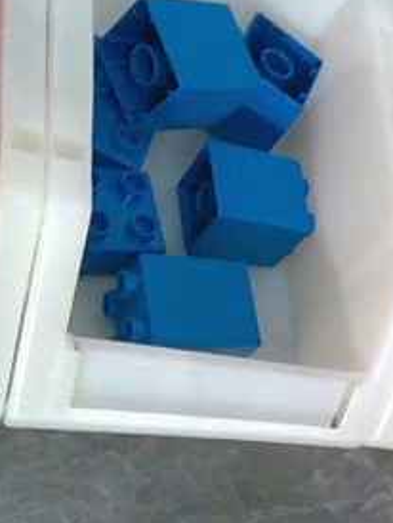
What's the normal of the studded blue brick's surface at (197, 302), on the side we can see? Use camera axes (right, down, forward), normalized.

[0.37, -0.46, -0.81]

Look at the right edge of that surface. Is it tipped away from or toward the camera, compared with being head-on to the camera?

Away

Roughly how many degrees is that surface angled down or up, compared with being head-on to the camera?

Up by 27°

